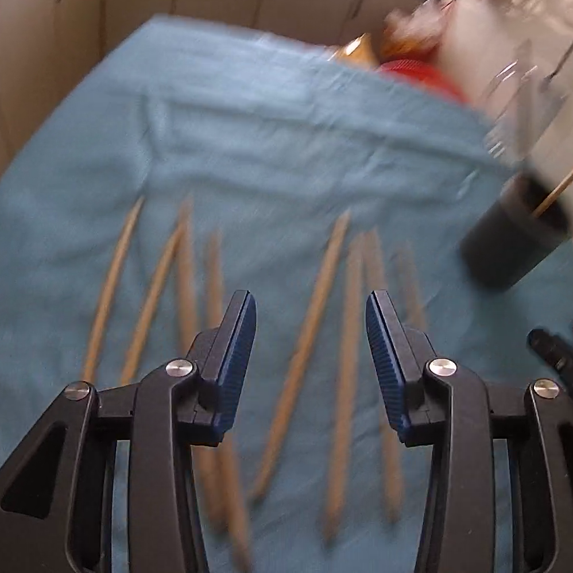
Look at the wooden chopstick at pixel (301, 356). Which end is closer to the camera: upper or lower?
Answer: lower
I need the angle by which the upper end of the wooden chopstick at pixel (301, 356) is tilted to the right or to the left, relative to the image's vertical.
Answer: right by 17 degrees
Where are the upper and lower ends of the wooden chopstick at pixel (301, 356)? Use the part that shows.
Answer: (344, 209) and (255, 499)
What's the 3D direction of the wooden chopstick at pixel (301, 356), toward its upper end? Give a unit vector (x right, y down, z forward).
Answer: [0.29, -0.80, 0.52]
